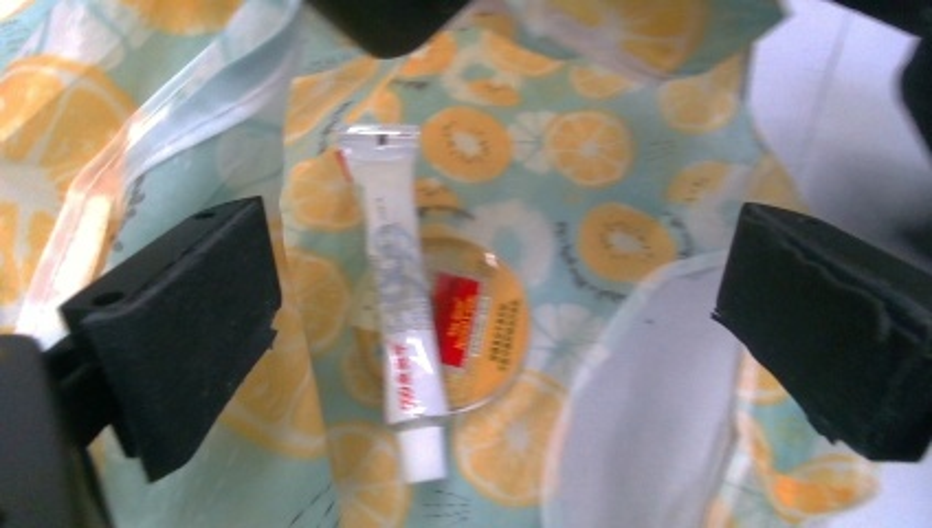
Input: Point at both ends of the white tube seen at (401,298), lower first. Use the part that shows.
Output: (425,481) and (379,122)
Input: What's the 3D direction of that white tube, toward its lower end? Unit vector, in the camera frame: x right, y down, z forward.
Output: [0.17, 0.88, -0.43]
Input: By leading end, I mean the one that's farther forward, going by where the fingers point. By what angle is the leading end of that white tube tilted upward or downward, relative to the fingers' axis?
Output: 46 deg upward.
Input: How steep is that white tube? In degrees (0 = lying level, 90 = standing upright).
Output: 3 deg.
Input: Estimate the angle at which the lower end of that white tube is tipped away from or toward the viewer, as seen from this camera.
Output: 26 deg toward the viewer.
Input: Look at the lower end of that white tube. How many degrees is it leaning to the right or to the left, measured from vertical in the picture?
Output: 7 deg to the right.
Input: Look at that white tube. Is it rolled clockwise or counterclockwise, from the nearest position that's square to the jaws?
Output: Counterclockwise.
